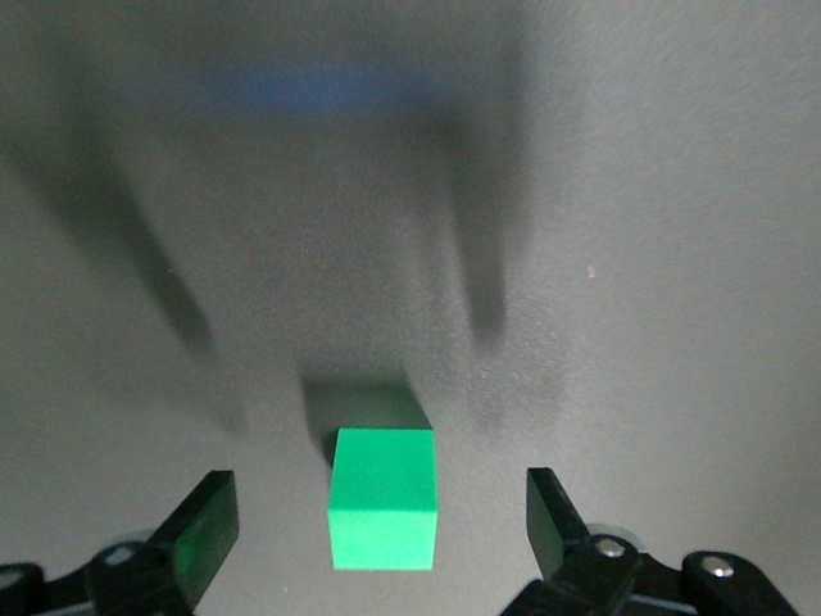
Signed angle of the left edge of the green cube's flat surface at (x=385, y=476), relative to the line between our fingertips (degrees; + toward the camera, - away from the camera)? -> 3
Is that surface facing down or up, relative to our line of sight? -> up
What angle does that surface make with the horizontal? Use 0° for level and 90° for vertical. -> 85°
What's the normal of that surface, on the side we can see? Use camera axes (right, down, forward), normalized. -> (0.03, -0.77, -0.64)
